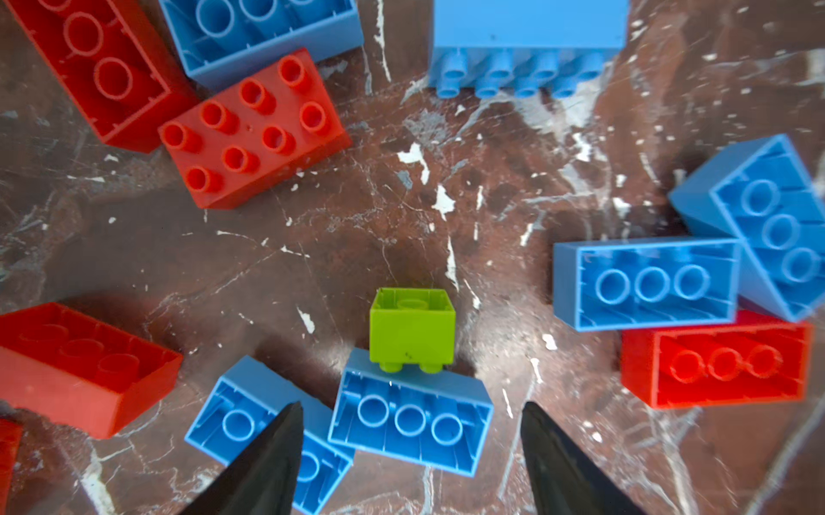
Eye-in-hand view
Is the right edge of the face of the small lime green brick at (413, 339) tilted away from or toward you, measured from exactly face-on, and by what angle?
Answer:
1° away
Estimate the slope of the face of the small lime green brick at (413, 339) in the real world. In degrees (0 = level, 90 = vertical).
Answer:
1°
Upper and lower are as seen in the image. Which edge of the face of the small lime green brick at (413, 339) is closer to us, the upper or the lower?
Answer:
upper
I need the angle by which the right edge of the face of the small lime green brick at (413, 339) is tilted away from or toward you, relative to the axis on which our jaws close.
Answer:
1° toward
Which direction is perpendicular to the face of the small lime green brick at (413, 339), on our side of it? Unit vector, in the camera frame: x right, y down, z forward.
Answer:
x=0.01, y=0.14, z=-0.99
